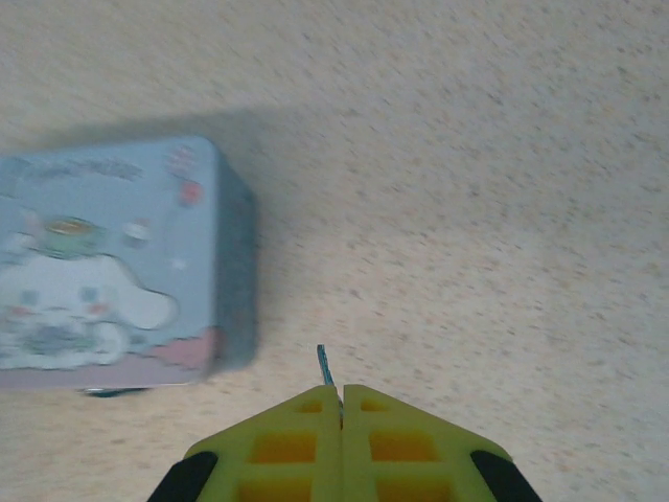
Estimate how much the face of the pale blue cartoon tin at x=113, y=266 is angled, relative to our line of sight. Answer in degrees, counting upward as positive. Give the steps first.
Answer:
Normal (right, down, forward): x=-0.13, y=-0.20, z=-0.97
Result: 12
